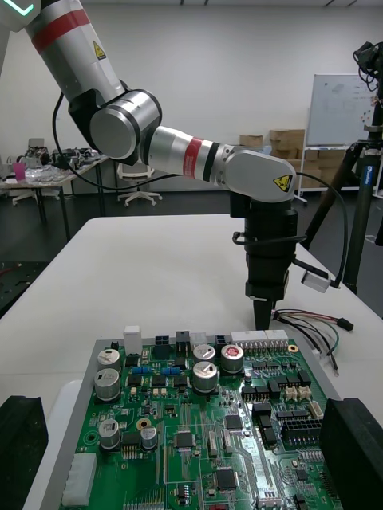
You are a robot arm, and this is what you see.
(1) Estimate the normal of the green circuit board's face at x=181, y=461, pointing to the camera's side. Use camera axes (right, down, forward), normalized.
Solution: x=0.00, y=-0.92, z=-0.40
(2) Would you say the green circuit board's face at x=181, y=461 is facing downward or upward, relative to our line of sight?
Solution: Up.
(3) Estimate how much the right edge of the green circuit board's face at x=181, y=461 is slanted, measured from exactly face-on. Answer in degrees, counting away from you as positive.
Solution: -1
